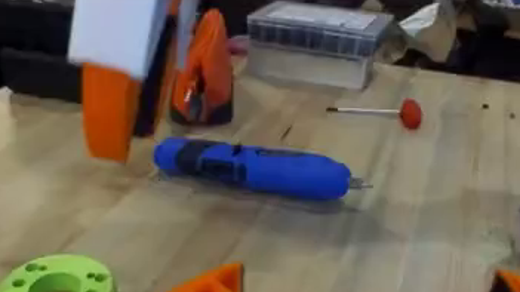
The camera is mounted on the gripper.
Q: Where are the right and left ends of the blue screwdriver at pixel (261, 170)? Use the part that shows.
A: (369, 188) and (154, 151)
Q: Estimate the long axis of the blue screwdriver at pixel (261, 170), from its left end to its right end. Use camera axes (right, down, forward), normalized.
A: [0.95, 0.15, -0.26]
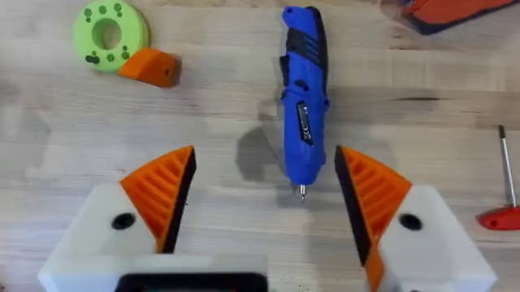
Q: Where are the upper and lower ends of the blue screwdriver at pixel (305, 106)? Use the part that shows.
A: (306, 5) and (303, 200)
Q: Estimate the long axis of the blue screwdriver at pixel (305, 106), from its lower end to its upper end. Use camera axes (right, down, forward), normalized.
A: [0.01, -1.00, -0.06]
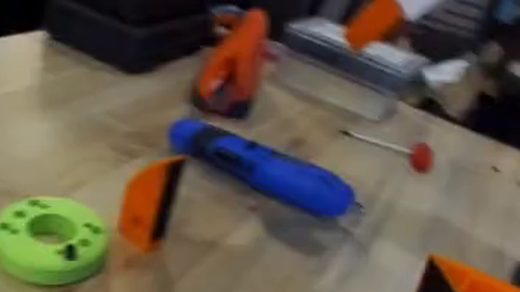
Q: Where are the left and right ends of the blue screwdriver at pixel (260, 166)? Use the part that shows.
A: (170, 127) and (352, 207)
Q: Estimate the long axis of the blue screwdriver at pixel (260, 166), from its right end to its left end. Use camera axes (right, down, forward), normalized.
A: [-0.89, -0.39, 0.24]
